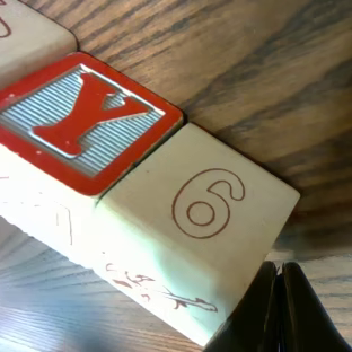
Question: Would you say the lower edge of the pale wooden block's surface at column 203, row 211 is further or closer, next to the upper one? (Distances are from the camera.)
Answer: closer

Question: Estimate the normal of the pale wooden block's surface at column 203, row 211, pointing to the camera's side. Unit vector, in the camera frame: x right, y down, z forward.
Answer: (0.04, -0.50, -0.87)

